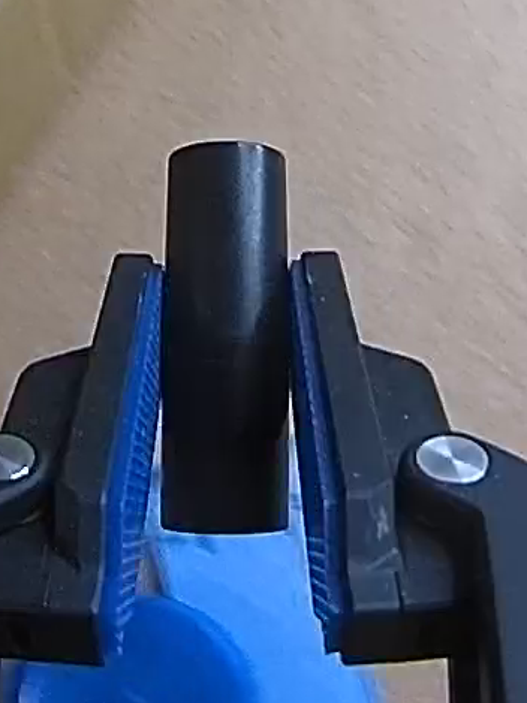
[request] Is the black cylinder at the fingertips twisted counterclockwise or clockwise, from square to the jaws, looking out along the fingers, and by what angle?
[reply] 2° CW
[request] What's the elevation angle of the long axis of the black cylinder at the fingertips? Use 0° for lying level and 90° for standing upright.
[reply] 13°
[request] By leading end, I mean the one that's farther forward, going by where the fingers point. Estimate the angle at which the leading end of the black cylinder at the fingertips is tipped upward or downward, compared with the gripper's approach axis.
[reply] 54° up
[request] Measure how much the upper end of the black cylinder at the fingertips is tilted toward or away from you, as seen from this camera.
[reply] 4° away
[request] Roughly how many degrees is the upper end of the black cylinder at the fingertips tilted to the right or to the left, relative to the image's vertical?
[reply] 1° right
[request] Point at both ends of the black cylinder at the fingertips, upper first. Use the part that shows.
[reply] (231, 141) and (222, 533)
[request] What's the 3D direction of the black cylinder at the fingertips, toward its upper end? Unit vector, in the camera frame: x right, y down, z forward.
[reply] (0.01, -1.00, 0.05)
